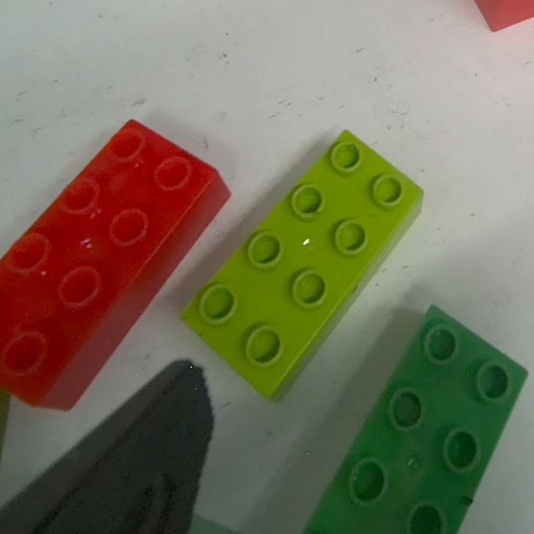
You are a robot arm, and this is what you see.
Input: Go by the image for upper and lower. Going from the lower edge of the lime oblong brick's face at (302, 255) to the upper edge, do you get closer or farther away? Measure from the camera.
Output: Farther away
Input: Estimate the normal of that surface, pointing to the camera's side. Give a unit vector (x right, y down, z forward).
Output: (-0.18, -0.24, -0.96)
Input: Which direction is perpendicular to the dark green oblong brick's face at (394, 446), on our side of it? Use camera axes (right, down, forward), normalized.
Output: (-0.16, -0.25, -0.95)
